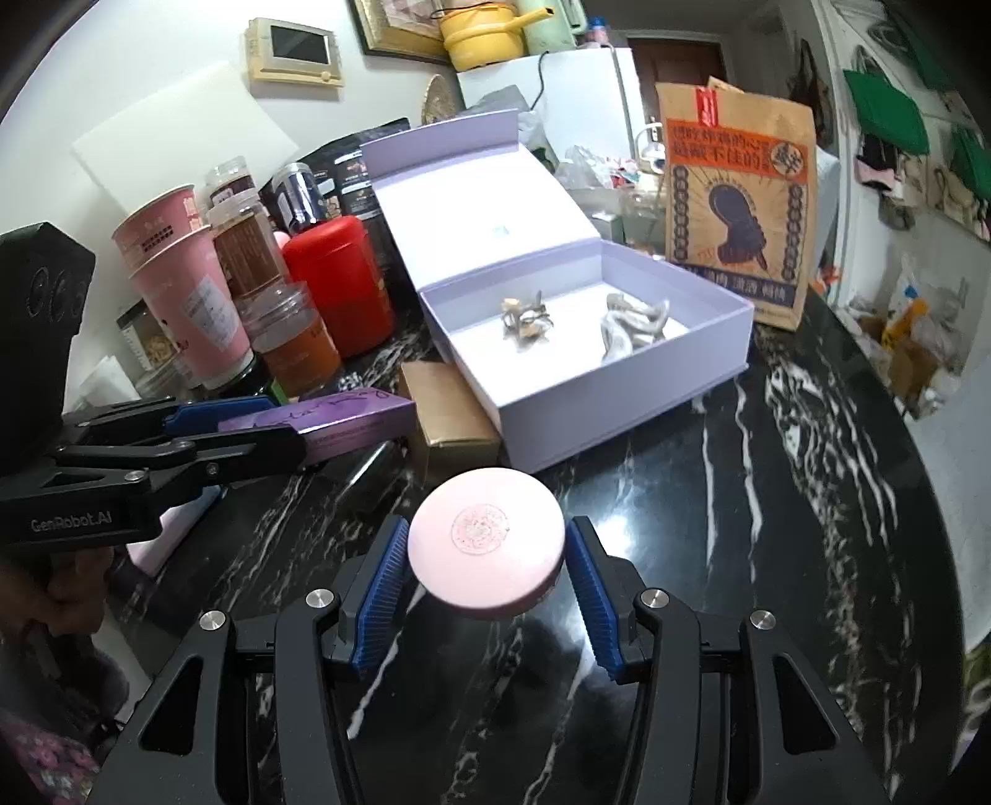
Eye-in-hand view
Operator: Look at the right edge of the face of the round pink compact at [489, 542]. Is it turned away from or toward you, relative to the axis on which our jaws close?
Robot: toward
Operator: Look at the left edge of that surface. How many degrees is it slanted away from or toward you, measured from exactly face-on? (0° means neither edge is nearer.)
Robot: away by 10 degrees
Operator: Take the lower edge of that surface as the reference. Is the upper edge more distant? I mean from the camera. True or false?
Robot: true
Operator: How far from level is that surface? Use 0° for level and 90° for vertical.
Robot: 5 degrees
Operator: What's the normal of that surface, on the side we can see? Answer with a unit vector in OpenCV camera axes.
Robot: x=-0.15, y=-0.72, z=-0.68
